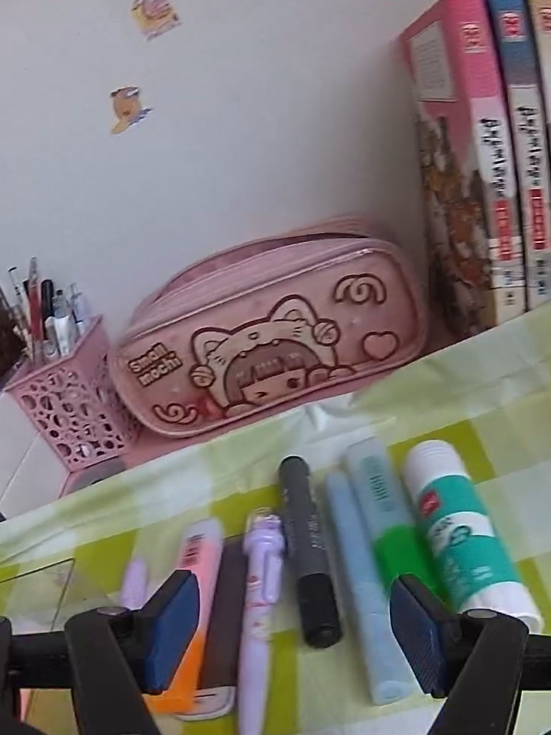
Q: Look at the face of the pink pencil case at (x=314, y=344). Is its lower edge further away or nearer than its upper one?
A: further away
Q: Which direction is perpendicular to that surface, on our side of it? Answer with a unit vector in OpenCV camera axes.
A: (0.05, 0.39, -0.92)
